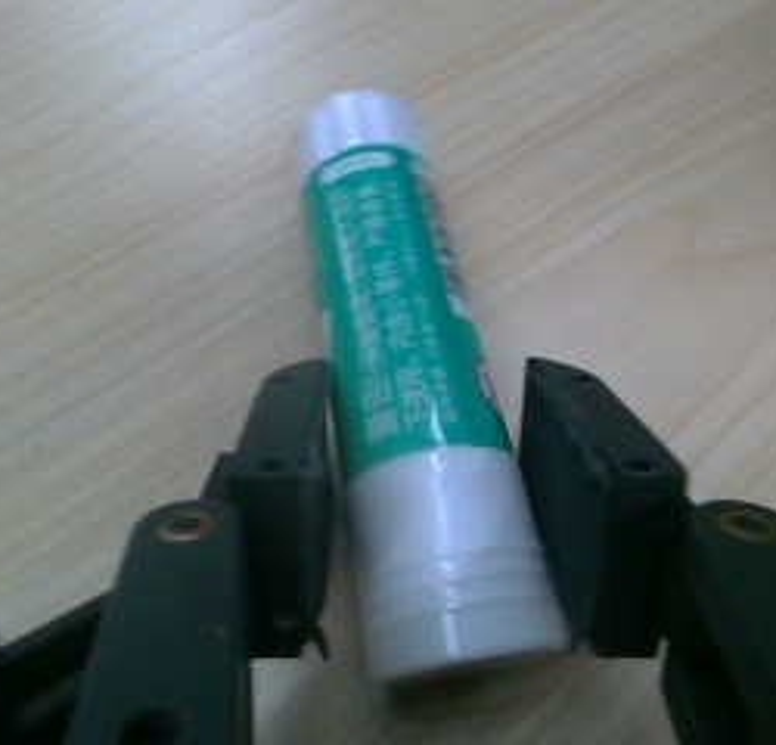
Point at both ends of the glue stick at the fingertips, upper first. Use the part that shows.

column 352, row 91 and column 466, row 670

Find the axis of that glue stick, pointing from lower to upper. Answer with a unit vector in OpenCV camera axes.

(-0.16, -0.88, 0.44)

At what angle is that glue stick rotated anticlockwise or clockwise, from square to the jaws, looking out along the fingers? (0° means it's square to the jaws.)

11 deg anticlockwise

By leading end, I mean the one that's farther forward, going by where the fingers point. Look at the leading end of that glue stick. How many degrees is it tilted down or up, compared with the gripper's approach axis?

46 deg up

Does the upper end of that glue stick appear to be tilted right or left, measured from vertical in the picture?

left

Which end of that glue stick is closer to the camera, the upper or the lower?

the lower end

